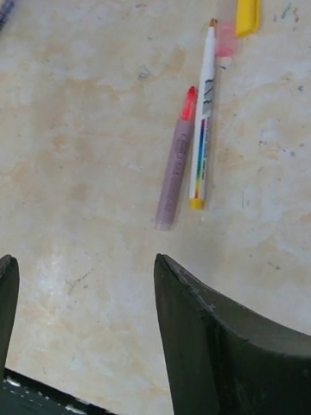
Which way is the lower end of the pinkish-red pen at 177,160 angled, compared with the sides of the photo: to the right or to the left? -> left
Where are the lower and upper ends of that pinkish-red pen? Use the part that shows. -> 161,230 and 193,86
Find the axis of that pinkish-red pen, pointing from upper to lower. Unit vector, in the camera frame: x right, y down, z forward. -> [-0.21, 0.98, 0.07]
